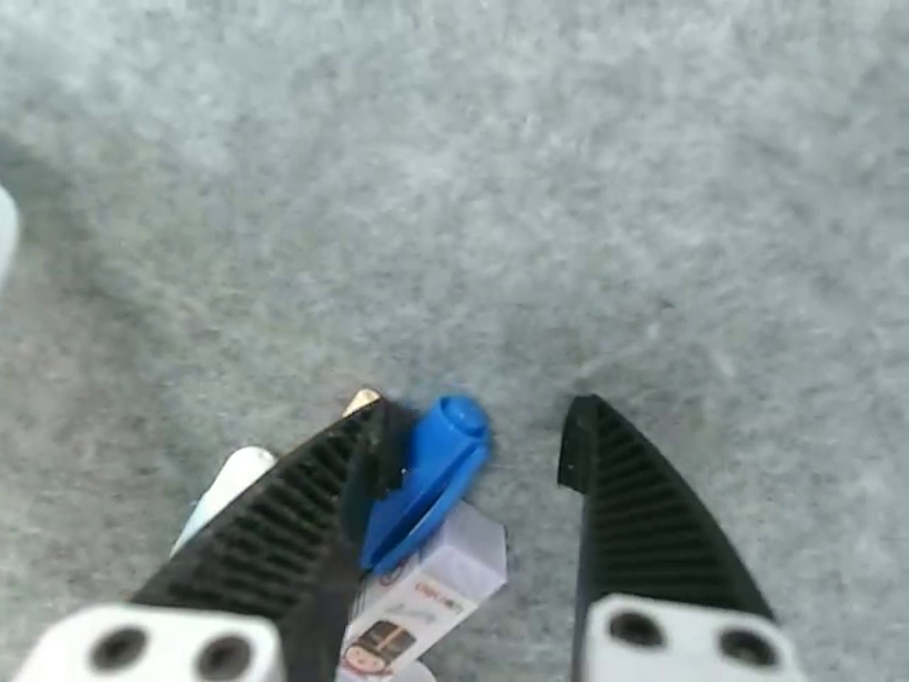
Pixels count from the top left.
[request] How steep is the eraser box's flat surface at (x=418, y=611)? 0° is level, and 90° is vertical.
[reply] 5 degrees
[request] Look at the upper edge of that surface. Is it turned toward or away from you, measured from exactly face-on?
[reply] Toward
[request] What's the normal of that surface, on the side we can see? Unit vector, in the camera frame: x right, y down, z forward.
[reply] [0.03, 0.48, -0.88]
